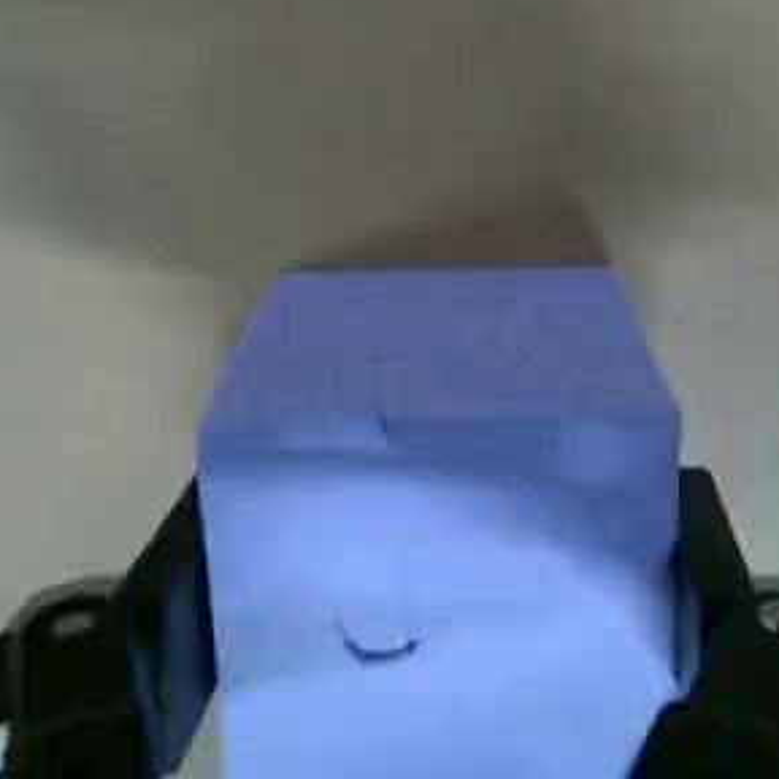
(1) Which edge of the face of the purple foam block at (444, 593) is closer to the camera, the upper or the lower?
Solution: the upper edge
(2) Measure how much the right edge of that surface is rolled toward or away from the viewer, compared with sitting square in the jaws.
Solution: 5° away from the viewer
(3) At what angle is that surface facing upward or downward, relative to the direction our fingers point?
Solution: 2° downward
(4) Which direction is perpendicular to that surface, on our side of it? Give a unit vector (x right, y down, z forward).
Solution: x=-0.04, y=0.38, z=-0.92
